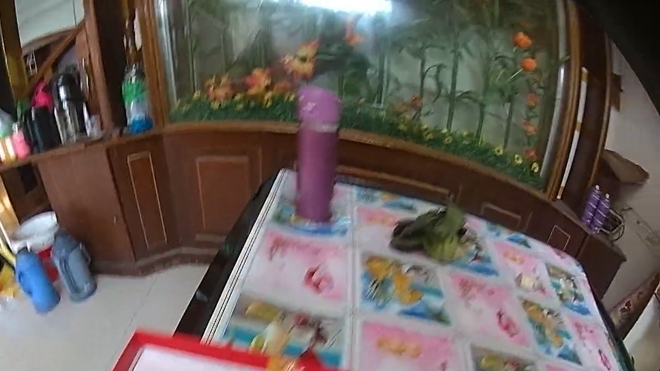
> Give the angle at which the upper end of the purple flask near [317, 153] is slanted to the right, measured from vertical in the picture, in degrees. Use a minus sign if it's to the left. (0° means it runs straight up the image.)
1
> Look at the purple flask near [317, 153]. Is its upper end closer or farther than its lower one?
closer
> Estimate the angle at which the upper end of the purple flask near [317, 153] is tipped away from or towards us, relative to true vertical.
towards us by 2°
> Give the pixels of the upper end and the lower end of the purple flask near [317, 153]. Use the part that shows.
[317, 85] and [314, 222]
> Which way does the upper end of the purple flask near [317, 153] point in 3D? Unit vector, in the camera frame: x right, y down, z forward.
x=0.08, y=-0.92, z=-0.38
